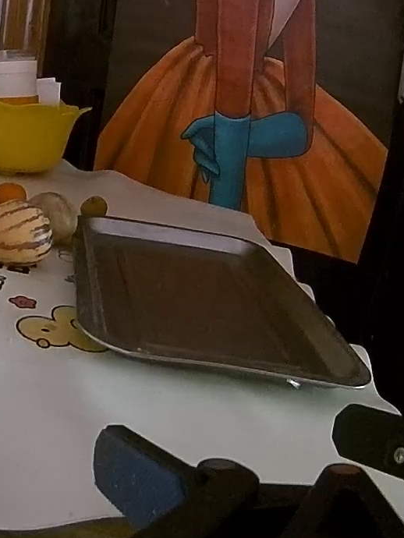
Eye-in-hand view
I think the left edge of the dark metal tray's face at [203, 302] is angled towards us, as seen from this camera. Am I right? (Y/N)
Y
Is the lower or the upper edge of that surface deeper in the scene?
Upper
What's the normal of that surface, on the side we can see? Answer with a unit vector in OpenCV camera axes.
x=0.24, y=-0.93, z=-0.29
